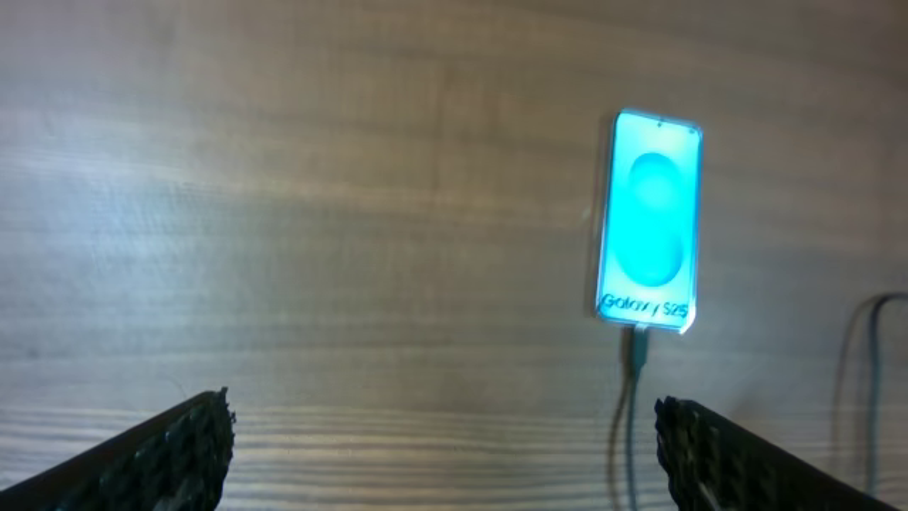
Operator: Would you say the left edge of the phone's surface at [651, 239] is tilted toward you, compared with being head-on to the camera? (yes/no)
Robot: yes
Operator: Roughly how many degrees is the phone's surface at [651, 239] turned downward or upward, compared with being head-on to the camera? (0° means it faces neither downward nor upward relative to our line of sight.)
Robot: upward by 10 degrees
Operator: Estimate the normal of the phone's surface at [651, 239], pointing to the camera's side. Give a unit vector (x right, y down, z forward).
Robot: (0.15, -0.11, -0.98)
